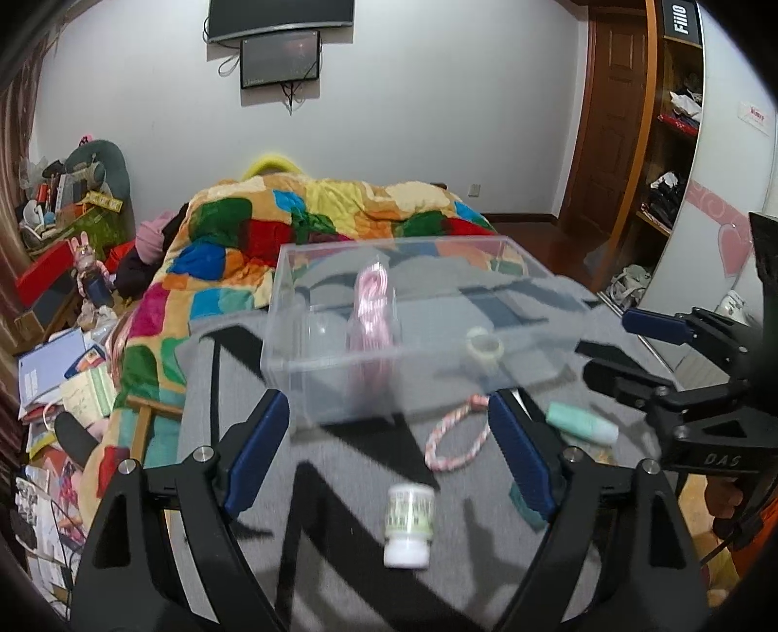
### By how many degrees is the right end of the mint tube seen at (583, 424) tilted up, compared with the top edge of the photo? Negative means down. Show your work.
Ends: right (617, 438); left (547, 409)
Result: -22

